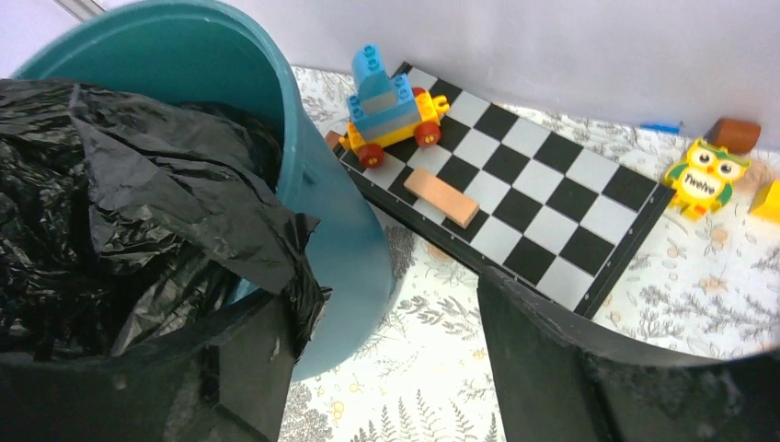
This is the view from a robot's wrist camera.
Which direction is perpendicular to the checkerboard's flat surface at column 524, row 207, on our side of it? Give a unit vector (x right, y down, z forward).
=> (-0.27, -0.32, -0.91)
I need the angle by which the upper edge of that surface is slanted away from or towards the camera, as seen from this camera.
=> 21 degrees away
